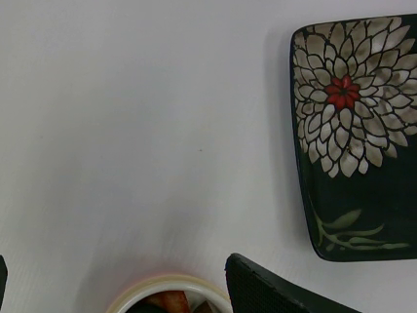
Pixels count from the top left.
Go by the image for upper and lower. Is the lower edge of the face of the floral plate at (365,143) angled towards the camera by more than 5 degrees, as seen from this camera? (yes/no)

Yes.

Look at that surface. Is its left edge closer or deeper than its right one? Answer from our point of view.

Closer.

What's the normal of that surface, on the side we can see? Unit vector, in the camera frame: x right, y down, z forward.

x=0.26, y=-0.18, z=-0.95

